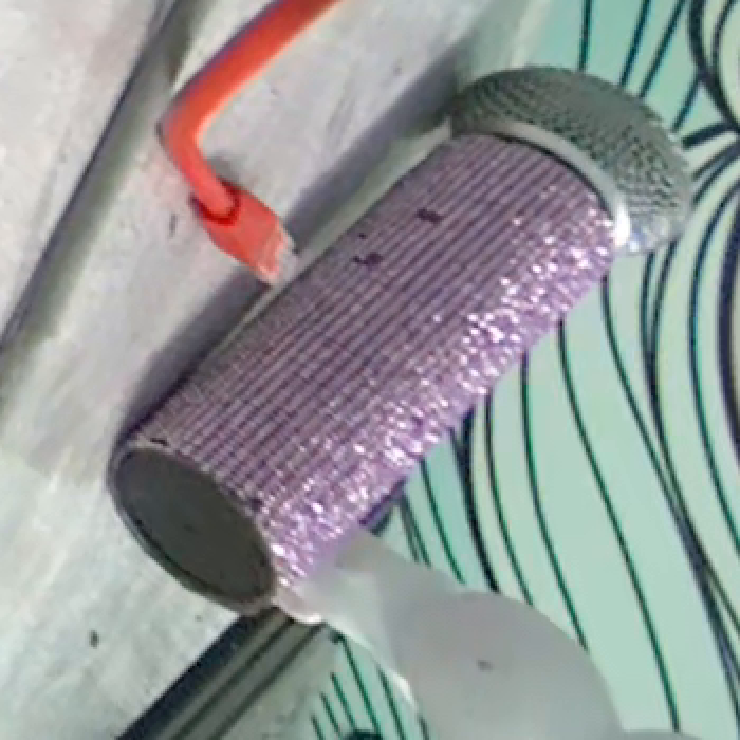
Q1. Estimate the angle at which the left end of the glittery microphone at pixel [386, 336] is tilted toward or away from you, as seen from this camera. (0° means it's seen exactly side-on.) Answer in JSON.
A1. {"direction": "toward", "degrees": 49}

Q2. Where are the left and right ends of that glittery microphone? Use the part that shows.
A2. [160, 561] and [630, 95]

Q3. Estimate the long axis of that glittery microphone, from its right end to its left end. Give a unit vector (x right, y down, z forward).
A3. x=-0.45, y=0.51, z=-0.73

